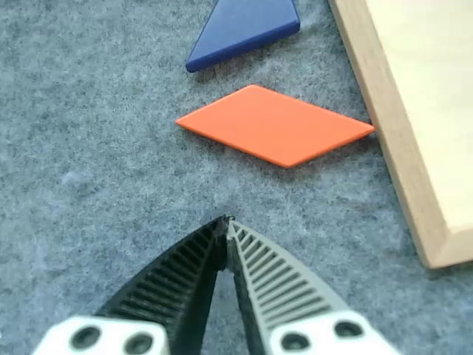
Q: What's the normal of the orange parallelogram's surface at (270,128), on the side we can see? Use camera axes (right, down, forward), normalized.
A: x=-0.17, y=-0.04, z=-0.98
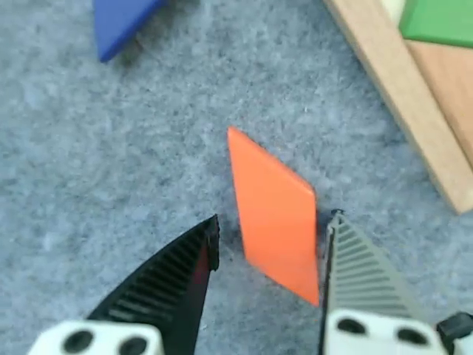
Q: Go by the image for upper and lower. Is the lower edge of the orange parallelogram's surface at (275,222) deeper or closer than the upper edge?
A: deeper
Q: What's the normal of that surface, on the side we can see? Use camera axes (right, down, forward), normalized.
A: x=-0.11, y=0.41, z=-0.91
